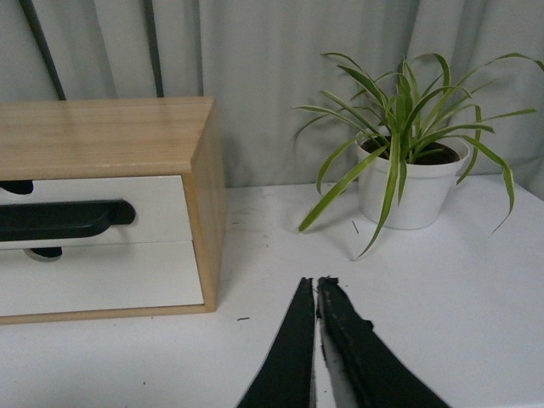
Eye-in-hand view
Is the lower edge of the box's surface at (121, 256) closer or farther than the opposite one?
Farther.

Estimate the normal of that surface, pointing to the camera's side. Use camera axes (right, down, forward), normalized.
(0.05, 0.54, -0.84)

